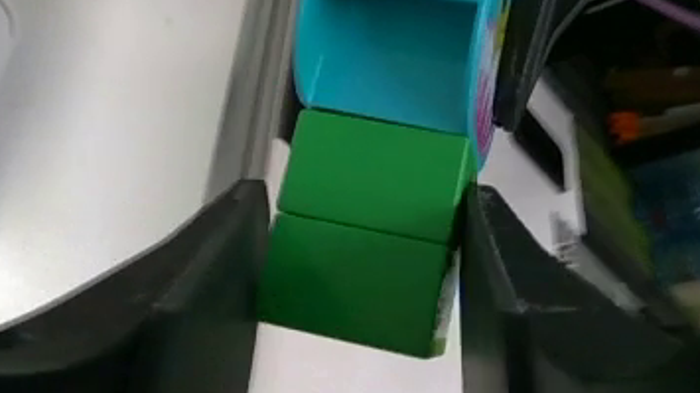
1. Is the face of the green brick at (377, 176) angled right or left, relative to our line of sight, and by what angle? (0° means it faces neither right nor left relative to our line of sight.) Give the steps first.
Normal (right, down, forward): x=-0.15, y=-0.08, z=-0.99
Result: Left by 6 degrees
